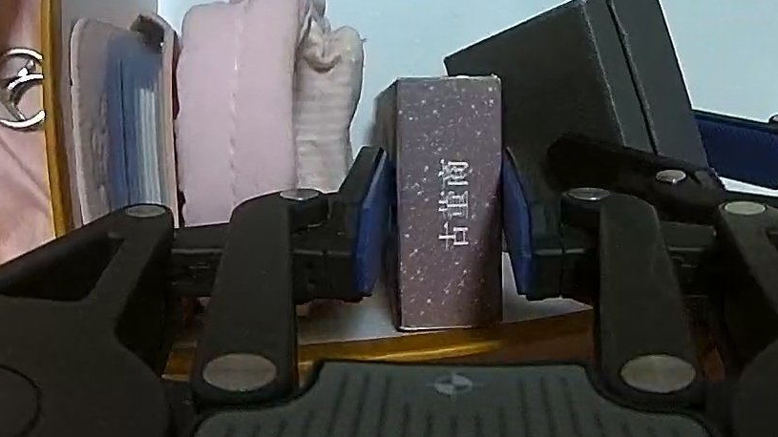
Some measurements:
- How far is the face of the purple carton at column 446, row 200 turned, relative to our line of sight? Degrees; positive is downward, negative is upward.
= 1
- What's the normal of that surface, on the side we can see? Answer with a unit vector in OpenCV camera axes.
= (0.05, 0.04, -1.00)
